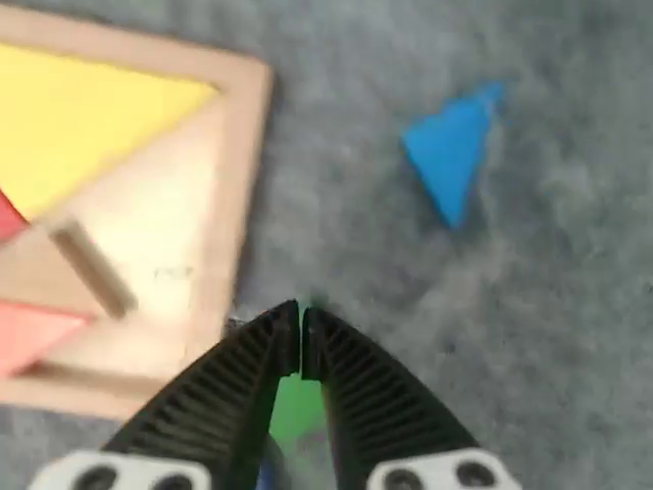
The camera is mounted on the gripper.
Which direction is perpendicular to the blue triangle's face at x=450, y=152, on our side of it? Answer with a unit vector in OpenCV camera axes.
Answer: [-0.01, 0.27, -0.96]
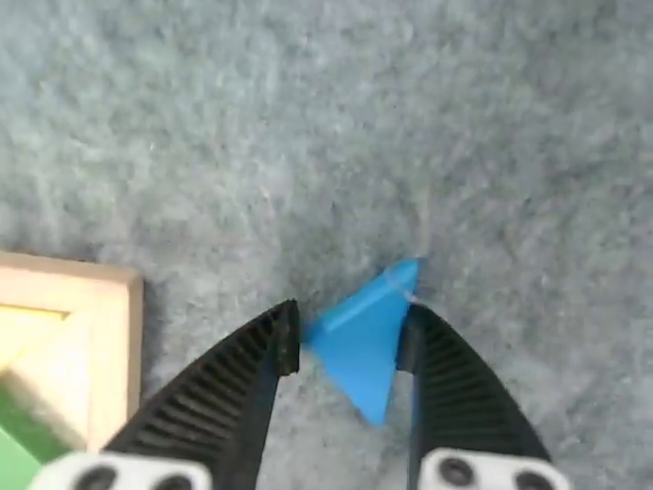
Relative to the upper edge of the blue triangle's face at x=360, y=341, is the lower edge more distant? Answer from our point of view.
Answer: Yes
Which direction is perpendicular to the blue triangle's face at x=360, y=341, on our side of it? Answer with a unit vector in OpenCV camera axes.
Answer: [0.00, 0.11, -0.99]
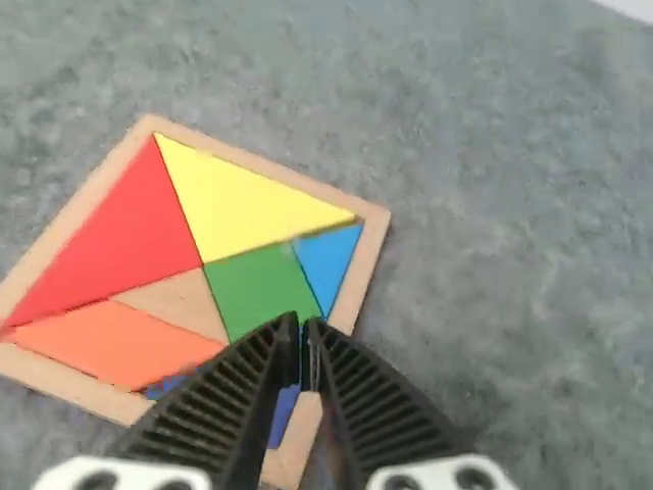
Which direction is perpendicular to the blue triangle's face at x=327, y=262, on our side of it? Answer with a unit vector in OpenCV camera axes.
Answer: [0.12, -0.44, -0.89]
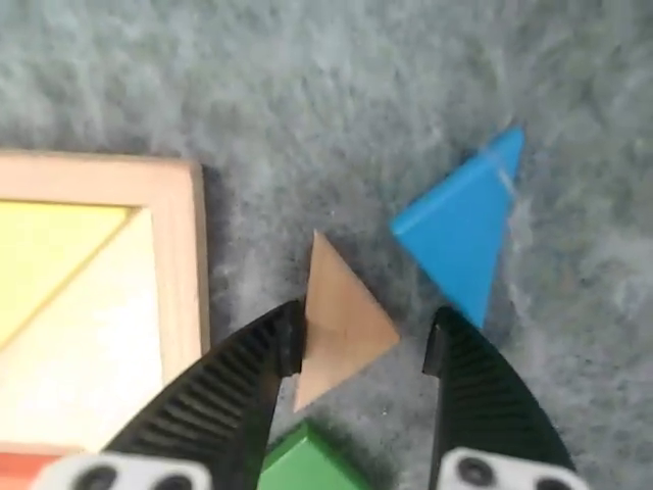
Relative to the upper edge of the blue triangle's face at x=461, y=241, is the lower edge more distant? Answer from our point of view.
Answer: Yes
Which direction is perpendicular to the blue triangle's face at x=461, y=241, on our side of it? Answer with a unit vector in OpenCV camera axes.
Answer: [-0.02, 0.41, -0.91]
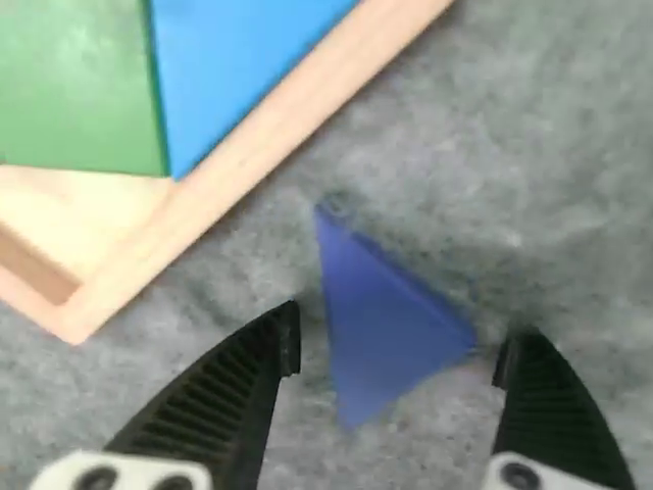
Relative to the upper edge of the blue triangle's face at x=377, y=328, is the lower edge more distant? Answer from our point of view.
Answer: Yes
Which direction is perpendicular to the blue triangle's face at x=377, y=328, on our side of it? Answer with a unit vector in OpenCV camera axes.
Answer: [-0.17, 0.49, -0.85]
